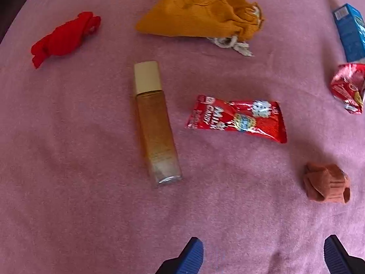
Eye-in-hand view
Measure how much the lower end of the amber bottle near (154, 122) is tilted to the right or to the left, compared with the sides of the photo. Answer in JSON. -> {"direction": "right", "degrees": 10}
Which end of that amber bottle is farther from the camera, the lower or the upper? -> Upper.
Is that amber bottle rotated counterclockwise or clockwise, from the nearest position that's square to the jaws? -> CCW.
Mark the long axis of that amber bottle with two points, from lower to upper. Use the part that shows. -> (168, 183) and (147, 60)
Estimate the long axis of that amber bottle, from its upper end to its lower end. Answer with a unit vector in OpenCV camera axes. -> [0.23, 0.96, -0.18]
